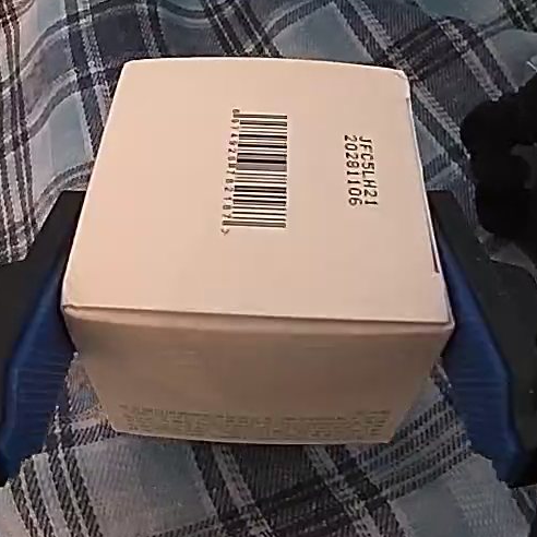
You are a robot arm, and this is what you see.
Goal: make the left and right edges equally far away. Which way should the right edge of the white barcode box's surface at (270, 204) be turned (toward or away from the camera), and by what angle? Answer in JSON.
{"turn": "toward", "degrees": 3}
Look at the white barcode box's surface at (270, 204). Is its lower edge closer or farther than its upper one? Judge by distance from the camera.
Closer.
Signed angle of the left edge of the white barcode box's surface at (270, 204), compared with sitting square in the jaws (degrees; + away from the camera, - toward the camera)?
-1
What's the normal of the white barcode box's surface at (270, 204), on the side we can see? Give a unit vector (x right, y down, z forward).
(0.05, -0.51, -0.86)
